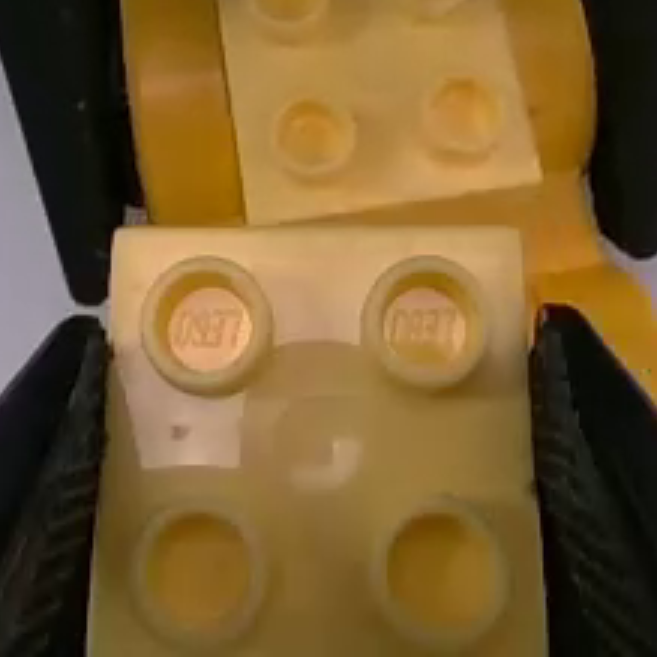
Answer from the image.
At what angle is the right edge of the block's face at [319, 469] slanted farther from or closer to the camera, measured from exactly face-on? 0 degrees
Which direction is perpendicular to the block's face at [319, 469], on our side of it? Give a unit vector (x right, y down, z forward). (0.00, -0.06, -1.00)
